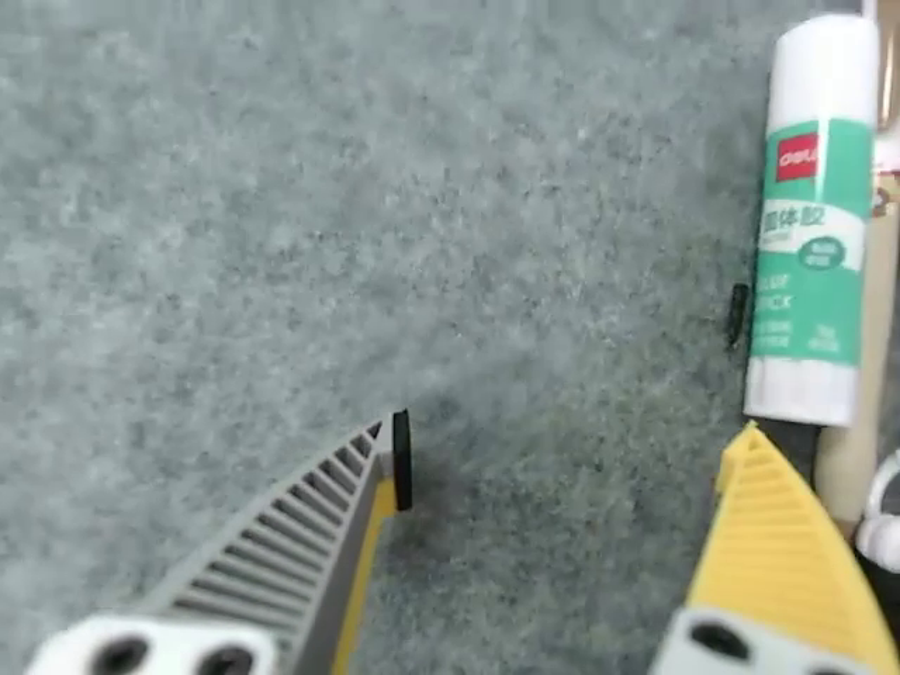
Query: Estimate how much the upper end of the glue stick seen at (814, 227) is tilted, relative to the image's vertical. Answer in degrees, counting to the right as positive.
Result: 4
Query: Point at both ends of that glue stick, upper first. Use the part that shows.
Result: (828, 14) and (799, 423)
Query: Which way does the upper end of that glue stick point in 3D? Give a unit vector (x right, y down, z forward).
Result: x=0.11, y=-0.99, z=0.05
